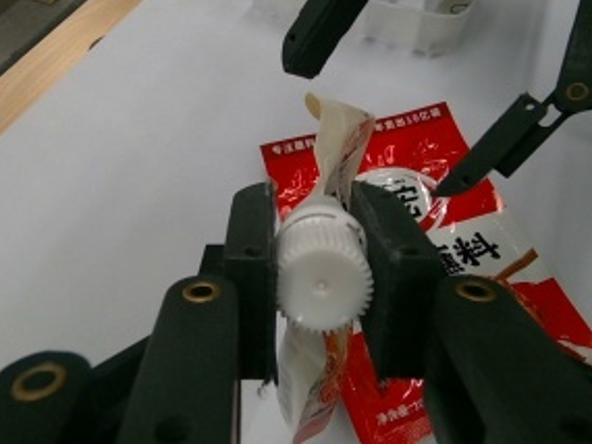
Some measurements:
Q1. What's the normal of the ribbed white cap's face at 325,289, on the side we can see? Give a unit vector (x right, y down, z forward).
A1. x=0.03, y=0.25, z=-0.97

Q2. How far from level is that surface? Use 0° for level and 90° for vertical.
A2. 45°

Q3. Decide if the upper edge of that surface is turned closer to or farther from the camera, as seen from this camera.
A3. closer

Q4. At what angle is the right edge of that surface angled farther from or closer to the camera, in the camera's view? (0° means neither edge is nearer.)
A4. 5° farther

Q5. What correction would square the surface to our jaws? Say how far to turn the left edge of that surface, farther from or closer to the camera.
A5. turn it 2° closer to the camera

